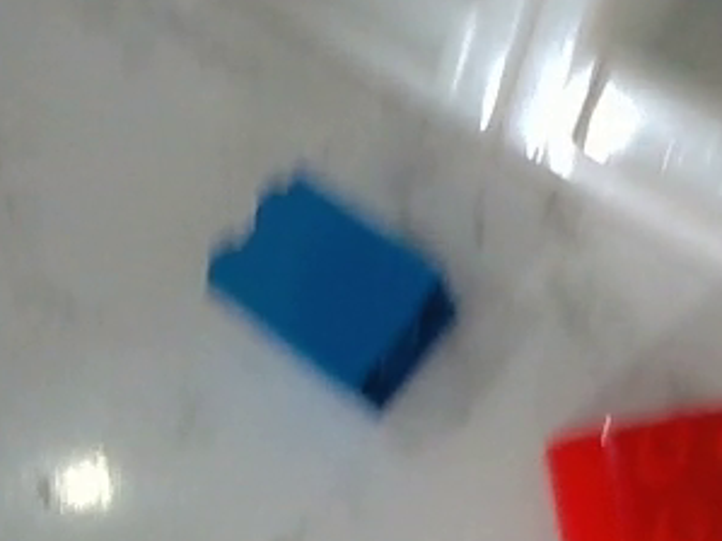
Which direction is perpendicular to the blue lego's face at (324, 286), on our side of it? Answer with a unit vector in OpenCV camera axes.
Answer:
(-0.22, -0.31, -0.92)
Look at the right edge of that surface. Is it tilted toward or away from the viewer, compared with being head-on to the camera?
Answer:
toward
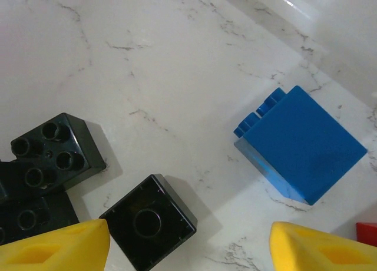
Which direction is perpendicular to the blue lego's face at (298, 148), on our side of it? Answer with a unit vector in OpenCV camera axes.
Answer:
(-0.07, -0.16, -0.98)
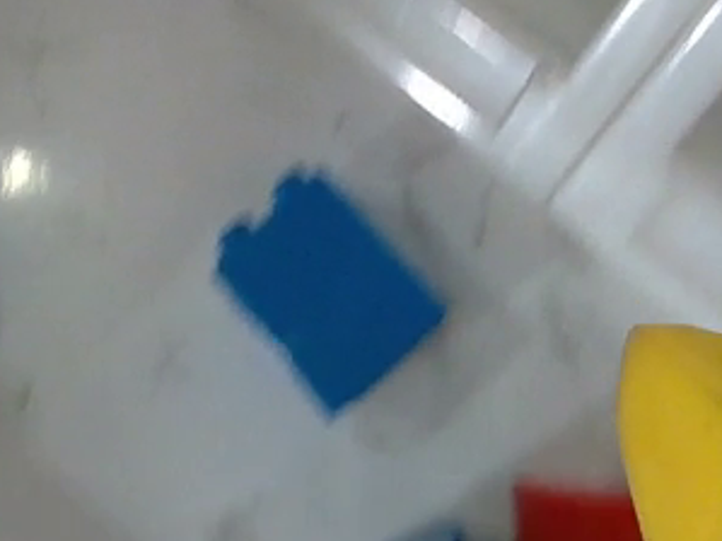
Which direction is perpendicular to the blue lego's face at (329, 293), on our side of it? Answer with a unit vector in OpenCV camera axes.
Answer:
(-0.12, -0.07, -0.99)
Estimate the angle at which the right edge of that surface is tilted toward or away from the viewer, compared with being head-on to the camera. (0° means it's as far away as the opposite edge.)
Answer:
toward by 9°
